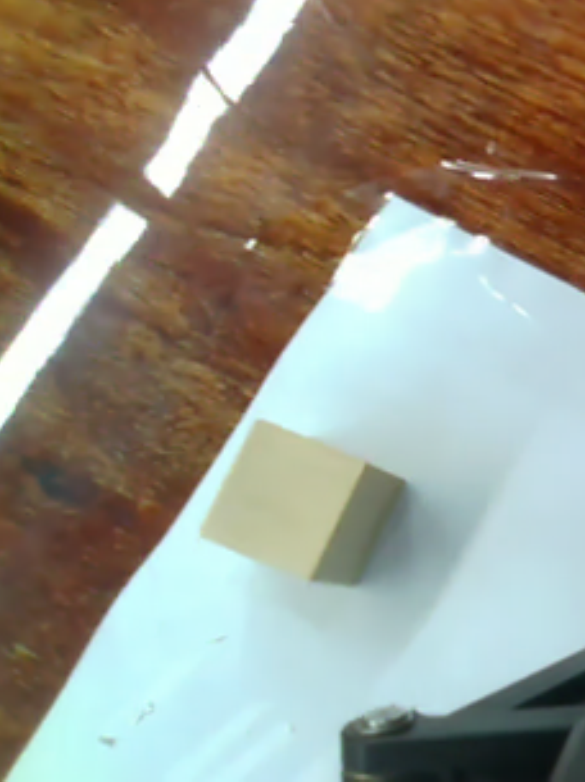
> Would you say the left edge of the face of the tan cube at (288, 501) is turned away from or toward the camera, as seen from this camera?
Away
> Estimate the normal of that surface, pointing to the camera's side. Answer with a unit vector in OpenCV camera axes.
(-0.38, -0.17, -0.91)
